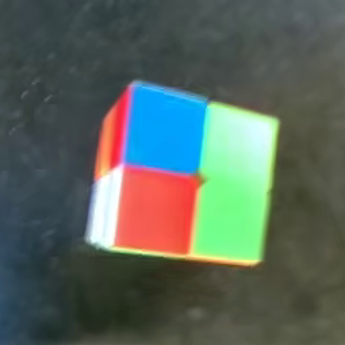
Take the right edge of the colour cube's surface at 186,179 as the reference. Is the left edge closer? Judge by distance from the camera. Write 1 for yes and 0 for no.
1
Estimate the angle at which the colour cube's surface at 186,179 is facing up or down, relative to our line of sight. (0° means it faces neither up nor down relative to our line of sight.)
up by 9 degrees
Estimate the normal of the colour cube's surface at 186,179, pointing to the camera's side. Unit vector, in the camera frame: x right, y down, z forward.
x=0.28, y=-0.16, z=-0.95
